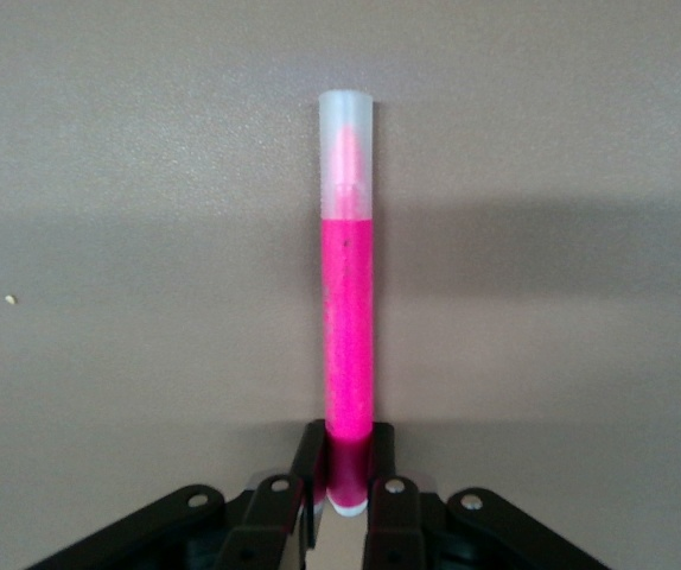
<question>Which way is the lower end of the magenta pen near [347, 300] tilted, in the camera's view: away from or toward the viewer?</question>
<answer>Away.</answer>
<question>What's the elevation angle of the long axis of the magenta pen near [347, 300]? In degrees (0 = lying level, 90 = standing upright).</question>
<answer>1°.</answer>
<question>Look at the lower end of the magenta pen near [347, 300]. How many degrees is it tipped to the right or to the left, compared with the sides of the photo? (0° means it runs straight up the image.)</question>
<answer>0°.</answer>
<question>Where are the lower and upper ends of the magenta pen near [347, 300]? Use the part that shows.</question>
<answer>[347, 516] and [347, 91]</answer>
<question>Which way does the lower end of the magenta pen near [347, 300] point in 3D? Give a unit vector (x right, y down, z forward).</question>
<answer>x=0.00, y=0.99, z=0.17</answer>
